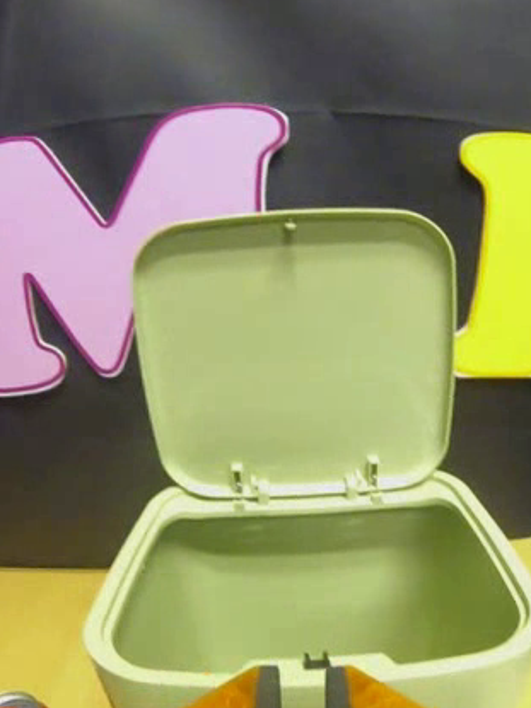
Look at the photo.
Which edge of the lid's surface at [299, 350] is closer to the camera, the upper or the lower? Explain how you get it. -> Normal (right, down, forward): x=-0.05, y=0.21, z=-0.98
Result: the upper edge
